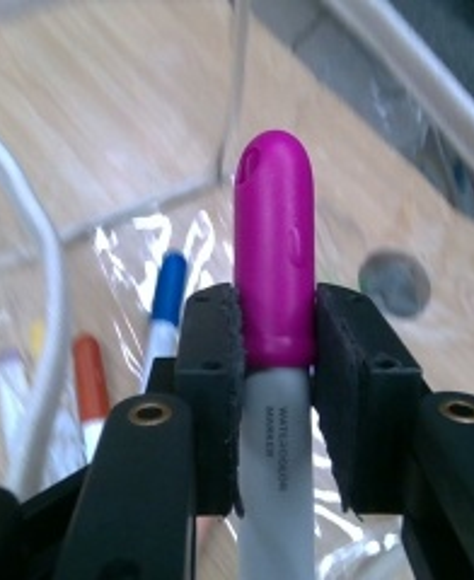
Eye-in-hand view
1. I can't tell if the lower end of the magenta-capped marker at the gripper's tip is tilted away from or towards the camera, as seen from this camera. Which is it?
Towards
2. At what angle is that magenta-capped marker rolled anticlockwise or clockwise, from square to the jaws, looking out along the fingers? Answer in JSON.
{"direction": "anticlockwise", "degrees": 1}
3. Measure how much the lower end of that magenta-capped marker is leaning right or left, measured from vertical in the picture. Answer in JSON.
{"direction": "right", "degrees": 2}
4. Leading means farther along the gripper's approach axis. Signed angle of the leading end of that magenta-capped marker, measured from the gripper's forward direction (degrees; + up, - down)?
59
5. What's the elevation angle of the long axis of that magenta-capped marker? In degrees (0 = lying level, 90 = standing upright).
10 degrees
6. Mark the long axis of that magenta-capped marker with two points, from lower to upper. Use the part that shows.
column 282, row 366 and column 273, row 131
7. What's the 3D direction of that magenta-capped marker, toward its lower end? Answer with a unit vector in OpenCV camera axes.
[0.02, 0.97, -0.23]
